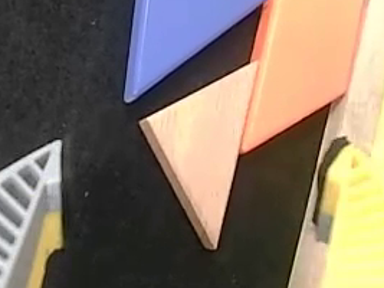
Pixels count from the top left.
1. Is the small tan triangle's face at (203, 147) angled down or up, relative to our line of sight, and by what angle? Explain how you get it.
Normal (right, down, forward): x=0.45, y=0.01, z=-0.90
Result: down by 1°
